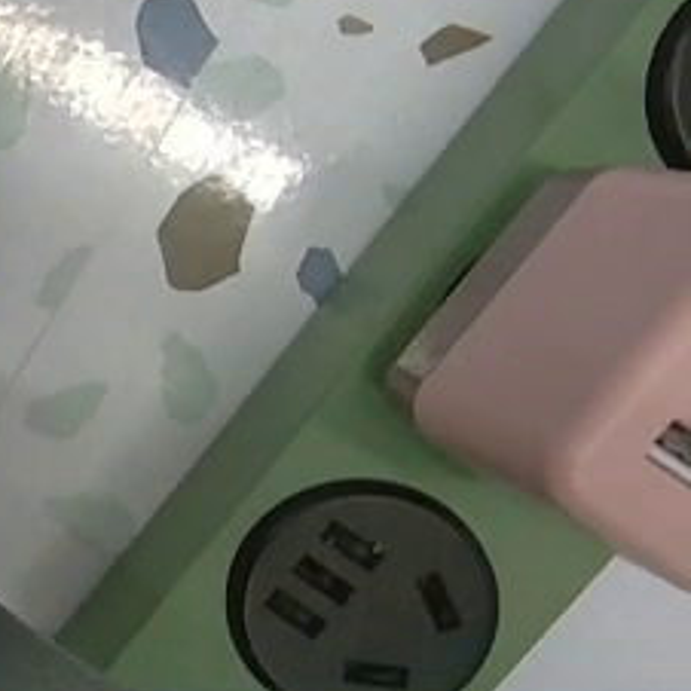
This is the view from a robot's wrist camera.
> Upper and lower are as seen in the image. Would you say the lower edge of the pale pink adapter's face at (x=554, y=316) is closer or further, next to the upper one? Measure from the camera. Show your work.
Normal (right, down, forward): (-0.74, -0.56, -0.39)
Result: Closer
